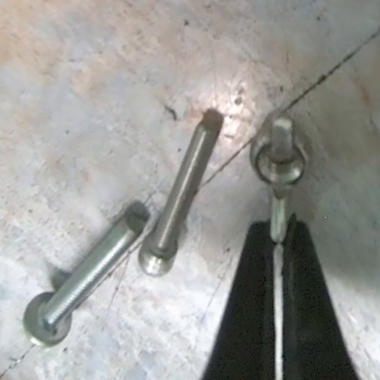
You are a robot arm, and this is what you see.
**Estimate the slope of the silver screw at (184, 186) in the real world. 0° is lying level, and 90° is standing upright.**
2 degrees

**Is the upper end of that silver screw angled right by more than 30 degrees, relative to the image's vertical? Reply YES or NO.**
NO

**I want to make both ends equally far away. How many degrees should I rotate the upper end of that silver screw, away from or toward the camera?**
turn it 41 degrees away from the camera

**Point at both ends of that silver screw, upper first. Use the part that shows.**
(215, 110) and (149, 275)

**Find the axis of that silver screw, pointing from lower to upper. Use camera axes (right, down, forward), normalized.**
[0.31, -0.70, -0.65]

